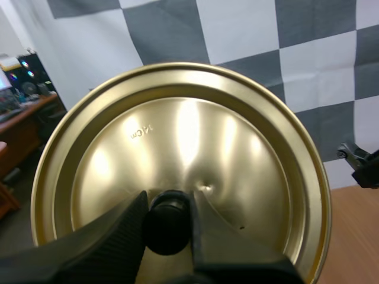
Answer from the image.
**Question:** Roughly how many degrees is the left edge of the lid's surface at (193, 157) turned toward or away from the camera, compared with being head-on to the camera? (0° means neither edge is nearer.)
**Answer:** 0 degrees

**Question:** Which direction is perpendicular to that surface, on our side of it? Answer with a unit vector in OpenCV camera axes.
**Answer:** (-0.02, -0.06, -1.00)

